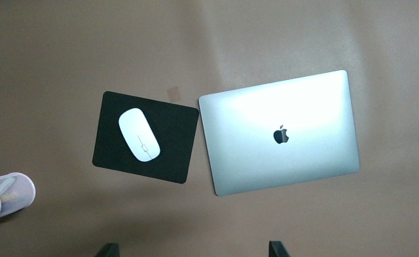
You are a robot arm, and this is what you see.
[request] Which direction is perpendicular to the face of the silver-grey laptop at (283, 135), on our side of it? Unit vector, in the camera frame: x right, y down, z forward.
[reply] [-0.04, 0.00, -1.00]
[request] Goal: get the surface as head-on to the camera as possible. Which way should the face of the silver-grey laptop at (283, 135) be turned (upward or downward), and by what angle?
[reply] turn it up by 1 degree
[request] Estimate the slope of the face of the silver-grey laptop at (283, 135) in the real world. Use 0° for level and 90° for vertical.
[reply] 0 degrees
